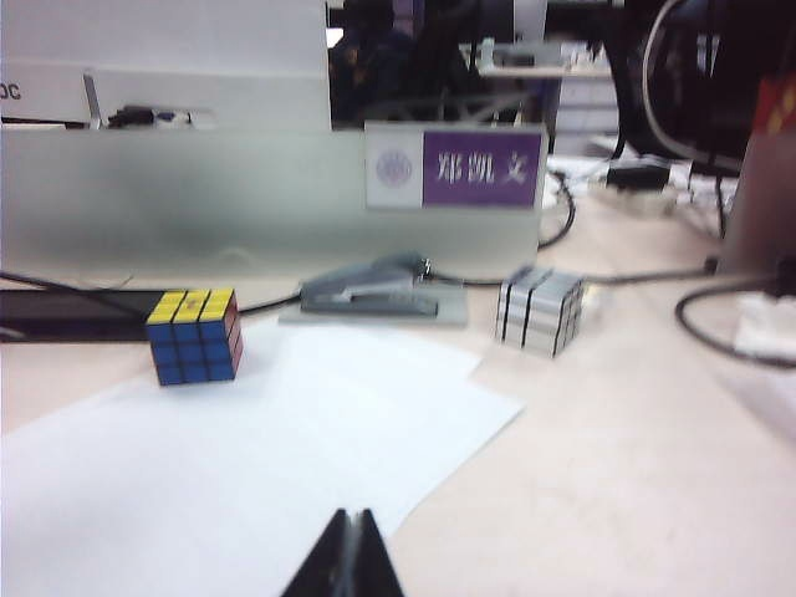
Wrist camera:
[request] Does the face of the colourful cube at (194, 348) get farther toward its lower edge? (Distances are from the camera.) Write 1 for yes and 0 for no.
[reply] 1
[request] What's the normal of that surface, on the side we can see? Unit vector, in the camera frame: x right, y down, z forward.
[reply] (0.11, 0.40, -0.91)
